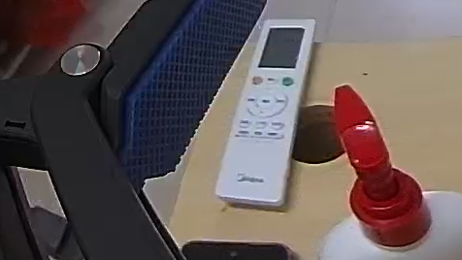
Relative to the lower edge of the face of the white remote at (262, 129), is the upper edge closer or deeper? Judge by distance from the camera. Deeper.
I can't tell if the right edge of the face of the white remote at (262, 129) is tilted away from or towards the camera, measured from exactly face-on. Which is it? Towards.
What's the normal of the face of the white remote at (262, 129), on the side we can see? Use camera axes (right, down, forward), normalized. (-0.29, -0.60, -0.74)
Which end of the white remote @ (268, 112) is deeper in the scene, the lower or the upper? Upper.
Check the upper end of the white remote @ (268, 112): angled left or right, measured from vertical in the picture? Right.
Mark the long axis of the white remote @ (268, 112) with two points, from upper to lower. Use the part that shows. (292, 13) and (249, 210)
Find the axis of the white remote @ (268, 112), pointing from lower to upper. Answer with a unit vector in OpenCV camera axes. (0.25, -0.79, 0.56)
